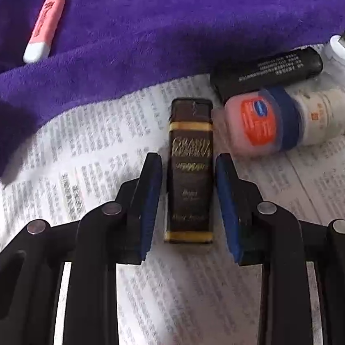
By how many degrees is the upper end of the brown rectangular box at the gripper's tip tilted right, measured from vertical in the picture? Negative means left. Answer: 2
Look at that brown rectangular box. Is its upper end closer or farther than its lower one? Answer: Farther
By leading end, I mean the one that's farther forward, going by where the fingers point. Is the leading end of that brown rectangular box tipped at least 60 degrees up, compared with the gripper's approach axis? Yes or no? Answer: No
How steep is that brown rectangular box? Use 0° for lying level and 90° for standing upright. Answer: 4 degrees
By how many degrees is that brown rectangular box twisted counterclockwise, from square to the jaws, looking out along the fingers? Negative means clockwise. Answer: -3
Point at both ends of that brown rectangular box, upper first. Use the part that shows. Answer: (193, 97) and (187, 243)
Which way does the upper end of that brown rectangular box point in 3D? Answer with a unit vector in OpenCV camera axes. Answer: x=0.06, y=-0.98, z=0.16
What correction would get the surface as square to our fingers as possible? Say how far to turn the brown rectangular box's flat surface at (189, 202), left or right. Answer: Turn it 1 degree right
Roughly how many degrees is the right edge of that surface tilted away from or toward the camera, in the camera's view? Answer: 0 degrees
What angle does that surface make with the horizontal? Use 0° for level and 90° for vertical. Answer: 7 degrees
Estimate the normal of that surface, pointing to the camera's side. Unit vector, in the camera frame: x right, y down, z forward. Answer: x=-0.06, y=-0.12, z=-0.99
